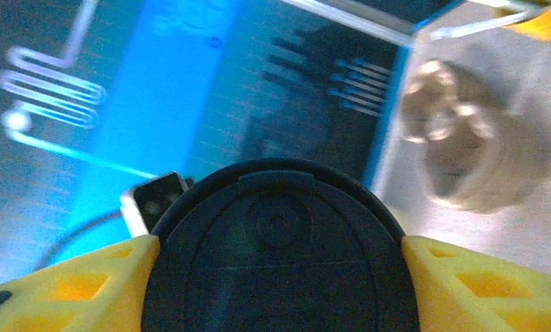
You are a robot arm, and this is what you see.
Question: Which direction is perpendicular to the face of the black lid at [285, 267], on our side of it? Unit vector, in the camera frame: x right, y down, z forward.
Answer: [0.02, -0.35, -0.94]

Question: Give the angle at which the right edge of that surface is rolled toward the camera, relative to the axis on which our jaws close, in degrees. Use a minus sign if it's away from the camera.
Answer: -2

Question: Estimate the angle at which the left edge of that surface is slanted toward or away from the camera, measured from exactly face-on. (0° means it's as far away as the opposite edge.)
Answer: Toward the camera by 3°

